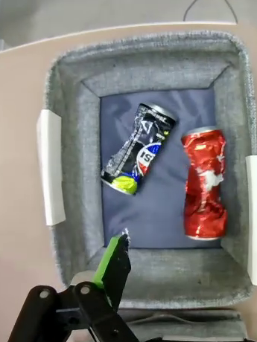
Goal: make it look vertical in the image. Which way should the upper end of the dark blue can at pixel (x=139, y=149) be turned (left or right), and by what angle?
turn it left by 31 degrees

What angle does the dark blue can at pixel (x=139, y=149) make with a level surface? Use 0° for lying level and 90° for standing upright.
2 degrees

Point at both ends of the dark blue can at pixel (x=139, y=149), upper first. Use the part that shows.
(x=163, y=108) and (x=115, y=189)

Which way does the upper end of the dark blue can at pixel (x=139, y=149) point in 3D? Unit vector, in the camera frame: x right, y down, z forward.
x=0.50, y=-0.86, z=-0.07

